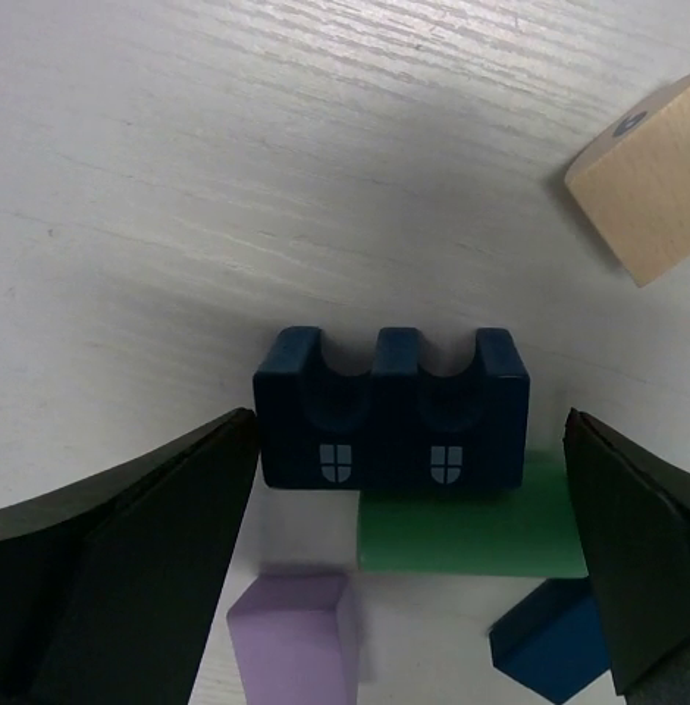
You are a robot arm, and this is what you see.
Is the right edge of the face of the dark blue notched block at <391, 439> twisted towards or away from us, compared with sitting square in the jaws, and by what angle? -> away by 2°
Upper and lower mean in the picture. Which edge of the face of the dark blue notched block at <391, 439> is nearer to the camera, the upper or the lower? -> upper
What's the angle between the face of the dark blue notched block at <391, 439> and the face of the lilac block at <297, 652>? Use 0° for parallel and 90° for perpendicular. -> 1°
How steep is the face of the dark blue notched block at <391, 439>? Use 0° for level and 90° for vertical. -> 3°
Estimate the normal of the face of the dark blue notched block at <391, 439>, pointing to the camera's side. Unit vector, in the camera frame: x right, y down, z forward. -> (-0.12, 0.33, -0.94)
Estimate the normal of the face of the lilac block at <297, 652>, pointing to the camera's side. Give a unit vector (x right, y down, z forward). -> (-0.14, 0.34, -0.93)
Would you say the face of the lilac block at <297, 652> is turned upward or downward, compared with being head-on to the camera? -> down
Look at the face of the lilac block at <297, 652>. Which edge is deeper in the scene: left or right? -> left
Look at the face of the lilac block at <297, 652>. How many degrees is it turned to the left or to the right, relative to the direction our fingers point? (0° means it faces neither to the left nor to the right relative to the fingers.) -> right by 1°
